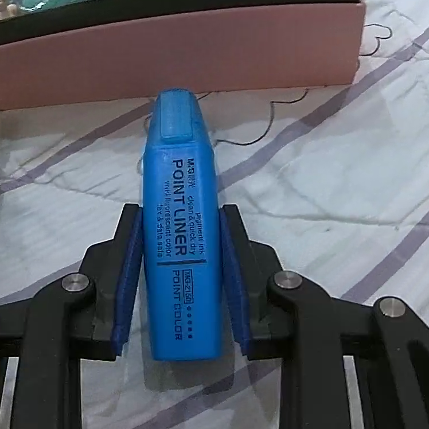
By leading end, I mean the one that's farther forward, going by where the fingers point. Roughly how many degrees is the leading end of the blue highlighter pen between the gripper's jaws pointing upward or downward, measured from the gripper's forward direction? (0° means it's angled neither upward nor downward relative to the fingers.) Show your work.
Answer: Ends: upper x=176, y=89; lower x=183, y=360
Axis, lower to upper (right, down, forward): [-0.07, -0.94, 0.34]
Fingers: [-0.10, -0.48, 0.87]
Result: Up by 41°.
